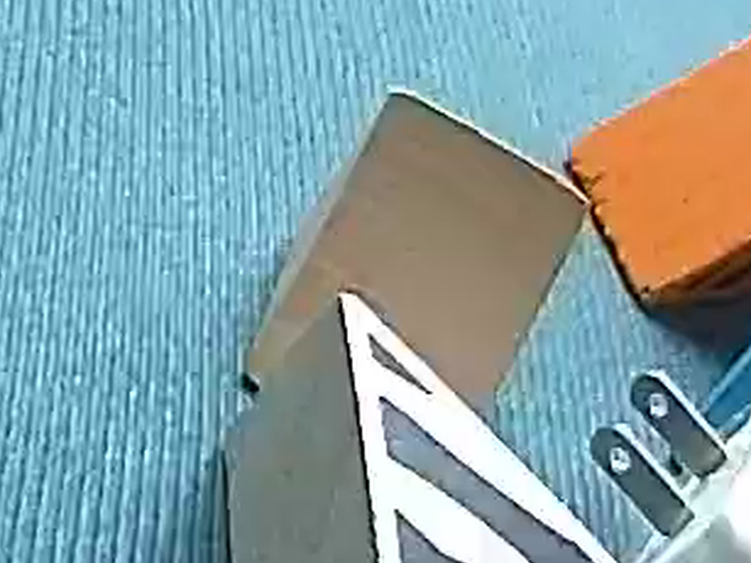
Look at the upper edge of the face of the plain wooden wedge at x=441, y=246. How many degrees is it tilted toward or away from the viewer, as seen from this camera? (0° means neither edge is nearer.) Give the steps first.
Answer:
Normal (right, down, forward): (0.19, 0.06, -0.98)
Result: toward the viewer by 2 deg
